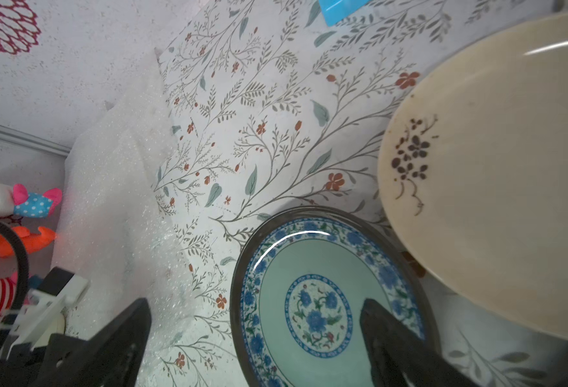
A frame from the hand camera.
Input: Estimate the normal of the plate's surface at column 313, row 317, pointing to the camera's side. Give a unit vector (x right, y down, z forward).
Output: [-0.44, -0.20, -0.88]
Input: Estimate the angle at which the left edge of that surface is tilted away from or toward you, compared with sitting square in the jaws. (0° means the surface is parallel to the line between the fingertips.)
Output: away by 33 degrees
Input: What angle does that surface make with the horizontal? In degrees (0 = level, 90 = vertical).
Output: 3 degrees
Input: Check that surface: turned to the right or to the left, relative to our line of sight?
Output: left
